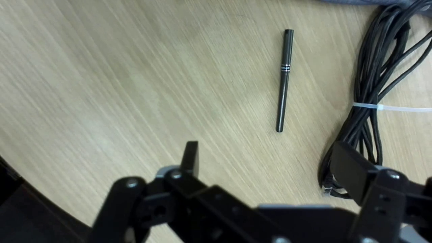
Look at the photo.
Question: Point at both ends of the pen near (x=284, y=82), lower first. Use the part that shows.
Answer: (x=279, y=132) and (x=289, y=29)

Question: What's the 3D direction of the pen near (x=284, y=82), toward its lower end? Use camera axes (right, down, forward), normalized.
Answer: (-0.01, 0.95, 0.30)

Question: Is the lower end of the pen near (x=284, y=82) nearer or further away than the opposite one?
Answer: further away

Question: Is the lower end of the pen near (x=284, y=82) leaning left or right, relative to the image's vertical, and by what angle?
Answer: left by 6 deg

